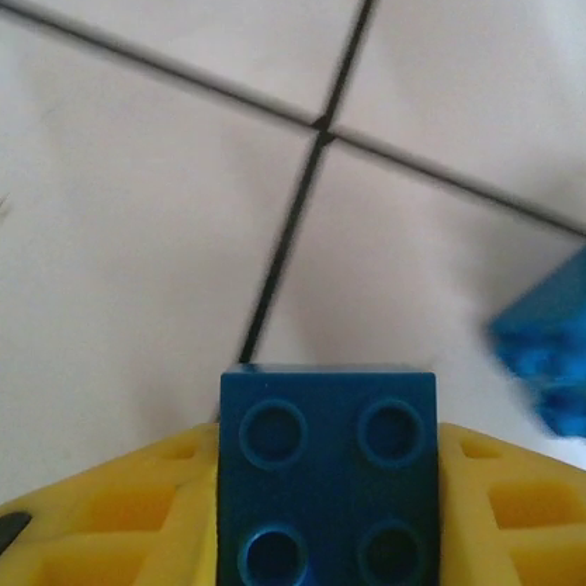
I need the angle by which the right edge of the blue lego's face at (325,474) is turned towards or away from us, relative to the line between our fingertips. Away by 1°
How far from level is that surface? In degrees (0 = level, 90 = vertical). 12°
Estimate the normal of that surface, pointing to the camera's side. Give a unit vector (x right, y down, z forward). x=-0.01, y=-0.21, z=-0.98
